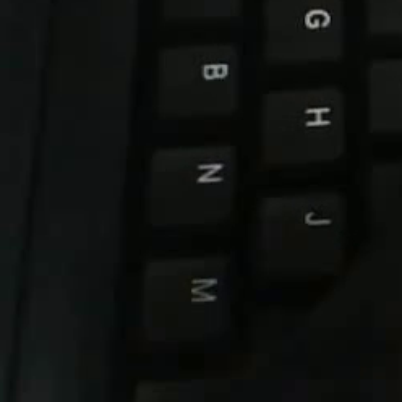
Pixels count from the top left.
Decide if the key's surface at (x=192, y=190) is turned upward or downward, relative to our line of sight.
Upward
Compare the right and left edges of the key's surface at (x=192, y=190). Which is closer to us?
The right edge
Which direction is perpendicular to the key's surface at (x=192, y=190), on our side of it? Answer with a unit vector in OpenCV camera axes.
[-0.29, -0.15, -0.94]
